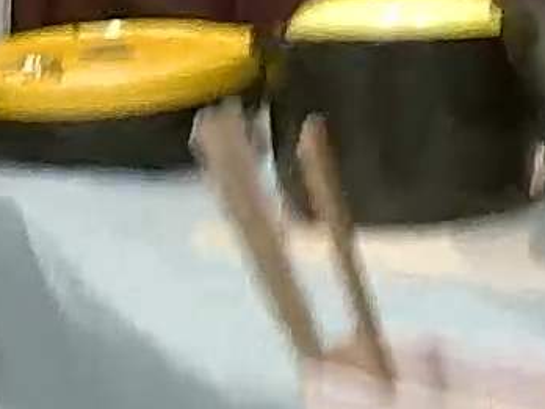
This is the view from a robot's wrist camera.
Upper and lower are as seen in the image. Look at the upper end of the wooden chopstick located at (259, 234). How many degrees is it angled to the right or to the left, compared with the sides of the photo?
Left by 23°

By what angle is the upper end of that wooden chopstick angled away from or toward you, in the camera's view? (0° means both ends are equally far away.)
Toward by 17°

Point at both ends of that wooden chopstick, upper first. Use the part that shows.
(207, 106) and (315, 360)

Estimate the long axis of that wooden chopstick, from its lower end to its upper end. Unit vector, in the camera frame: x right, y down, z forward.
x=-0.38, y=-0.89, z=-0.27

